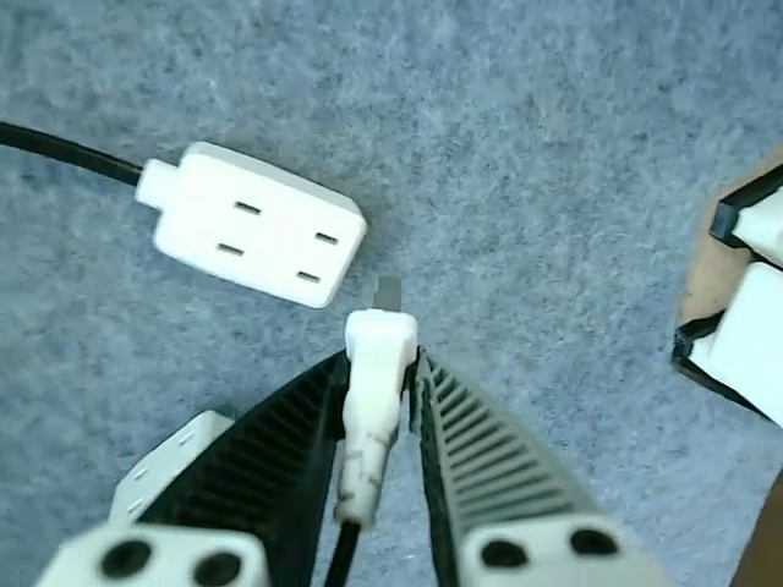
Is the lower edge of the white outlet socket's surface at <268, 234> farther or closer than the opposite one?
Farther
